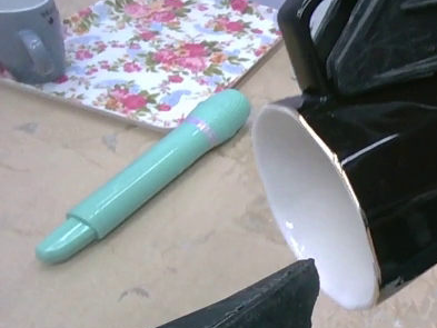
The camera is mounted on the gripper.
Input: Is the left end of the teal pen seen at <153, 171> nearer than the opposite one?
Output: Yes.
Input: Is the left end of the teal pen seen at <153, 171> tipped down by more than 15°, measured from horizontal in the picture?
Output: Yes.
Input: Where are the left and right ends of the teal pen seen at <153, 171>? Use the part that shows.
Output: <42, 261> and <244, 96>
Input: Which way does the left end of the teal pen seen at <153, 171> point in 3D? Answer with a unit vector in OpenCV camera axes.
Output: [-0.62, 0.63, -0.48]
